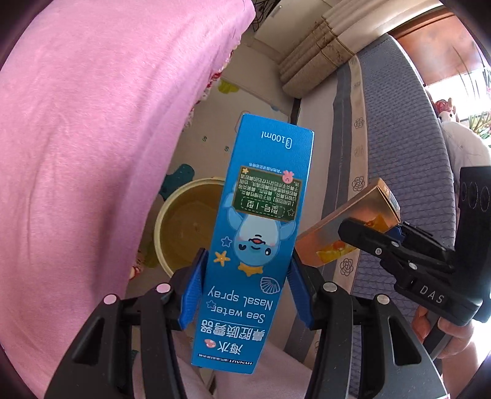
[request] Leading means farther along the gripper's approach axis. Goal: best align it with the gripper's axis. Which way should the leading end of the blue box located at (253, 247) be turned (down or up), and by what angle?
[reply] turn it 72 degrees down
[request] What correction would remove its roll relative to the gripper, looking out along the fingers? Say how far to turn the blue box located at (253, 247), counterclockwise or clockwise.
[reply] turn it 11 degrees counterclockwise
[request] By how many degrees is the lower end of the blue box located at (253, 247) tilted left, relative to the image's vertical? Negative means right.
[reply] 11
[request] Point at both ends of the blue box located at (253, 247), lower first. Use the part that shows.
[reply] (225, 373) and (276, 118)
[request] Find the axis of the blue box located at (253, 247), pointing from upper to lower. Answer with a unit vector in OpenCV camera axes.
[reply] [-0.19, 0.98, -0.08]
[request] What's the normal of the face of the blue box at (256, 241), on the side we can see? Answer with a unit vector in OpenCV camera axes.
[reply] [0.03, -0.08, -1.00]
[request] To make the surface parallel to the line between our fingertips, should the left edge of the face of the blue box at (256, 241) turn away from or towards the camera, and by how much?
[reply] turn it 1 degree away from the camera
